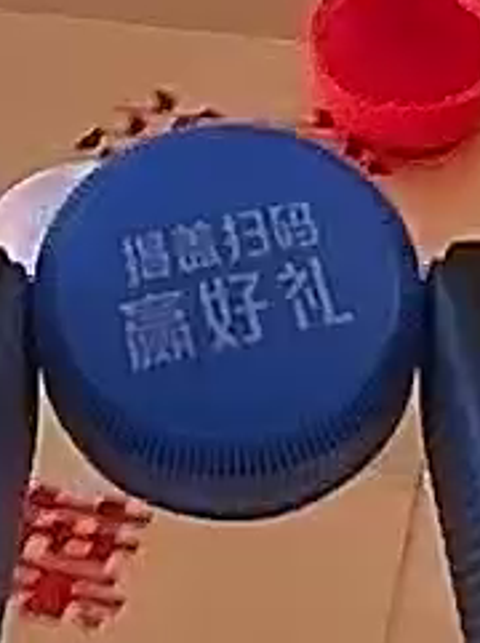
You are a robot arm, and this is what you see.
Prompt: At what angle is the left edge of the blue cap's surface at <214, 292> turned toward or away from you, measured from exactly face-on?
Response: away by 3°

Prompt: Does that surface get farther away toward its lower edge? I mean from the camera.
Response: no

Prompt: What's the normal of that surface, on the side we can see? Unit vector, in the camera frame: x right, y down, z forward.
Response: (-0.03, -0.40, -0.92)

